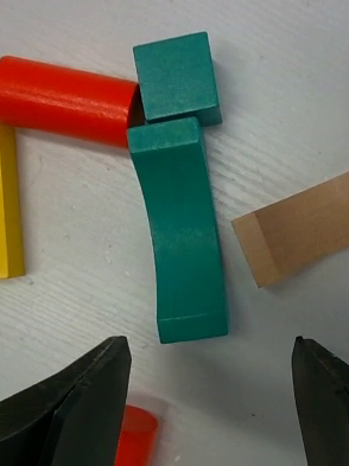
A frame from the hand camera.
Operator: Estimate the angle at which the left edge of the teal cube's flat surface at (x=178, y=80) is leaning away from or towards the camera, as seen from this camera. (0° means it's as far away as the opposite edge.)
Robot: 8° away from the camera
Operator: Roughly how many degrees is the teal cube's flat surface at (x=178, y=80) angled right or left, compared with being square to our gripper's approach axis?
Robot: 5° left
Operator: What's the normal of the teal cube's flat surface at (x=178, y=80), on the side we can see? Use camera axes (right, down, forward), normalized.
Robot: (-0.15, 0.02, -0.99)
